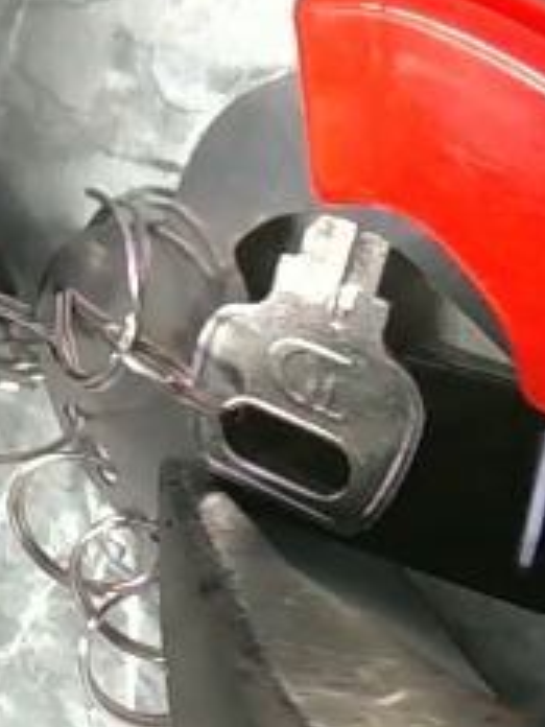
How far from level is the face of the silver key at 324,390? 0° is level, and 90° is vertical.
11 degrees
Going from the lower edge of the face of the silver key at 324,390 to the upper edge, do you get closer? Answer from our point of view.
yes
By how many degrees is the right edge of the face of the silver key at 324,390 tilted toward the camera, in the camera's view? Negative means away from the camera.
28
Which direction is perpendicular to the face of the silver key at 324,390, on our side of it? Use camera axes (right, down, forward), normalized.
x=-0.49, y=0.28, z=-0.83
